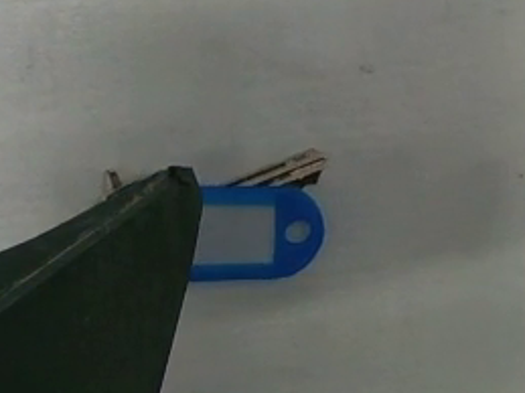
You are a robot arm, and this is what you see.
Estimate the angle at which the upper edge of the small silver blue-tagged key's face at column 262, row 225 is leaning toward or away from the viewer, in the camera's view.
toward by 15 degrees
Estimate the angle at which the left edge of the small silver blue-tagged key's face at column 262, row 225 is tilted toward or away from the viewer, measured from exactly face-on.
toward by 8 degrees
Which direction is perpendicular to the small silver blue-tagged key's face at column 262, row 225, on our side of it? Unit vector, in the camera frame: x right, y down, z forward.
x=0.13, y=0.22, z=-0.97
